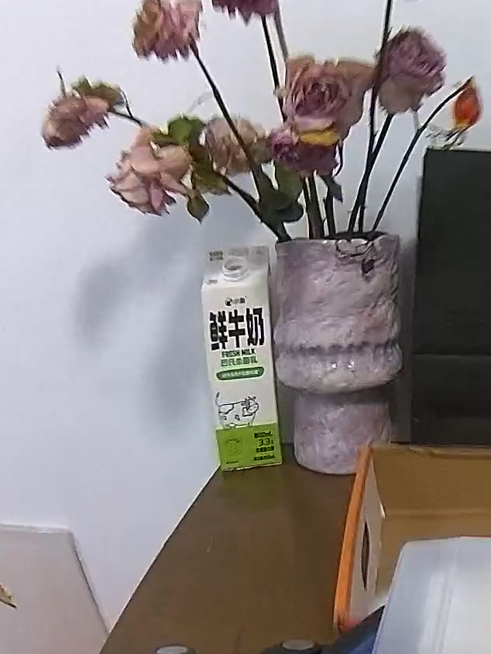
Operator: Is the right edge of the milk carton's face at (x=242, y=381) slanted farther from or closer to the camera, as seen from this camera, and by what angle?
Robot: Closer by 6°.
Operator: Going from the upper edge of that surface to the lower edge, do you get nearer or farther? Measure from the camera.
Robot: Farther.
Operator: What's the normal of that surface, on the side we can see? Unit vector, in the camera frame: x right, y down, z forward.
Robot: [-0.11, 0.18, -0.98]
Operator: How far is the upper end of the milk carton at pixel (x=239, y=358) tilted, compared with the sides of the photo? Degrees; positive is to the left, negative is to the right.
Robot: 5
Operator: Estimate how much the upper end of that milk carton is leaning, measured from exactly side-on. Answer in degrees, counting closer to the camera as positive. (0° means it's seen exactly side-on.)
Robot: 12
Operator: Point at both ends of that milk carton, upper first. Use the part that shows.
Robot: (x=234, y=246) and (x=252, y=469)
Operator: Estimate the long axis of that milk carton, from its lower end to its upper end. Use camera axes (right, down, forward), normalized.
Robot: [-0.09, -0.99, -0.15]
